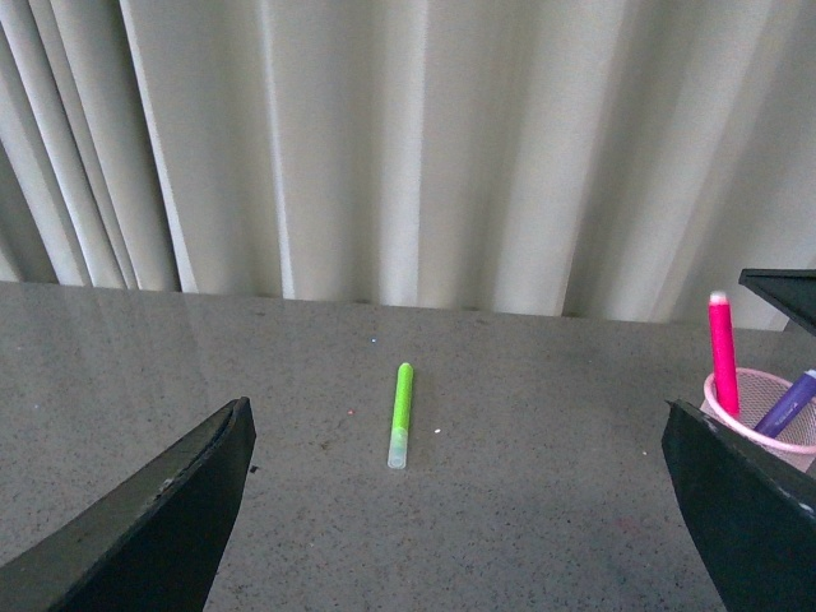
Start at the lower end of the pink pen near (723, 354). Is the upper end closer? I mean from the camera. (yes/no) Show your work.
Ends: upper (718, 292); lower (729, 417)
Axis, lower to upper (right, down, forward): [-0.29, -0.90, -0.32]
Result: yes
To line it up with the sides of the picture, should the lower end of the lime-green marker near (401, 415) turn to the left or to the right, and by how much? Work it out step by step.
Ends: lower (396, 468); upper (406, 363)
Result: turn it to the right by 5 degrees
